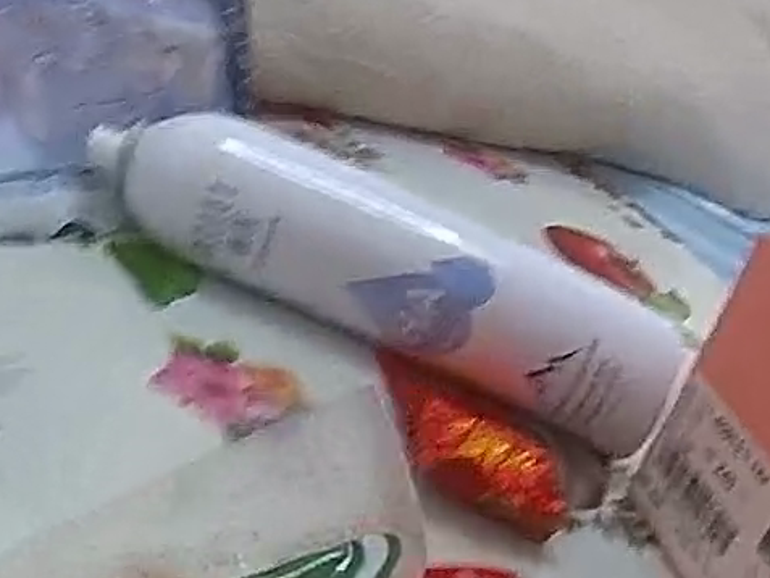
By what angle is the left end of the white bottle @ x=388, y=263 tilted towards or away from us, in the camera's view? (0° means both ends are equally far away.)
Towards by 1 degree.
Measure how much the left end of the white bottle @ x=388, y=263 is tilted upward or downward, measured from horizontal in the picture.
Up by 25 degrees.
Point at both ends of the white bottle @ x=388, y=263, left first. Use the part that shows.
x=91, y=142 and x=673, y=409
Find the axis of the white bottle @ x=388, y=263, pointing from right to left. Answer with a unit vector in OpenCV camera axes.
(-0.91, -0.40, -0.02)
